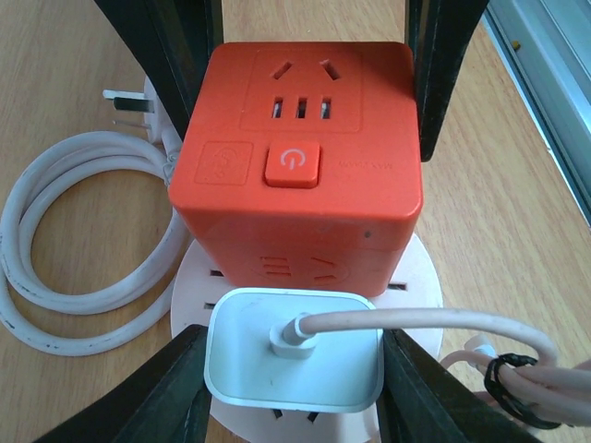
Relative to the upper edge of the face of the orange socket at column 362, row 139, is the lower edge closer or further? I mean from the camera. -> closer
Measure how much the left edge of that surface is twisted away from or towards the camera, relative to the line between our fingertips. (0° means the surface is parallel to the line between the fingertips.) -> away from the camera by 4°
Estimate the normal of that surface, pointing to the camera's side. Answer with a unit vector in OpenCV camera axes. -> x=-0.08, y=-0.45, z=-0.89
